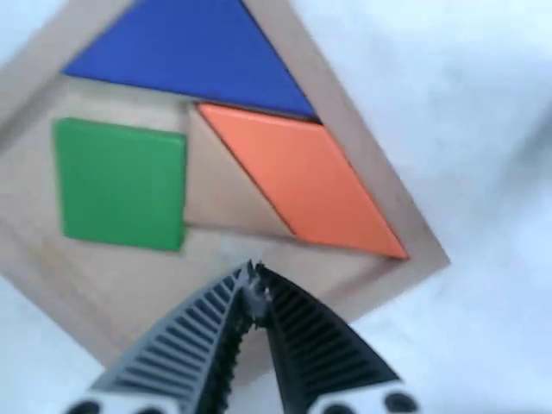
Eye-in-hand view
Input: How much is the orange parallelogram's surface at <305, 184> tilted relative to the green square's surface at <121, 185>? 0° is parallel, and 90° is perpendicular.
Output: 2°
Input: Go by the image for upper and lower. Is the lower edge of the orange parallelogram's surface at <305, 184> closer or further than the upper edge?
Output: Further
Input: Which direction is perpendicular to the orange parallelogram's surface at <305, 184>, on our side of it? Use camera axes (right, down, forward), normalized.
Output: [-0.01, 0.38, -0.93]
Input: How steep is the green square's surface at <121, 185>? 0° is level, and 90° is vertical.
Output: 4°
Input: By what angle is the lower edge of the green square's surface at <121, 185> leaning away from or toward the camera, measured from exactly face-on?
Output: 23° away
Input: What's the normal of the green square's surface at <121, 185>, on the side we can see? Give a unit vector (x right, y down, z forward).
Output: [-0.01, 0.41, -0.91]
